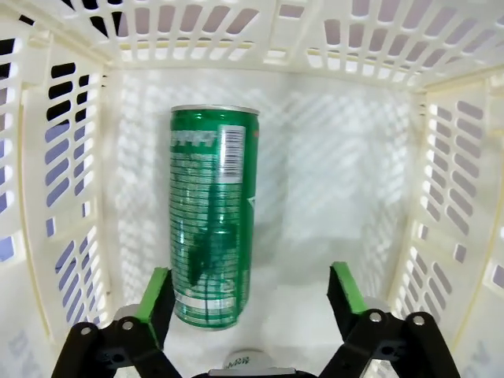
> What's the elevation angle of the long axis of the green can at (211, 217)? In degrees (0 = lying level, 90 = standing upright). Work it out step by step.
Ends: lower (210, 328); upper (216, 105)
Axis, upper to lower (right, down, forward): (-0.06, 0.99, 0.14)
Up: (0.03, 0.18, -0.98)
Result: 2 degrees
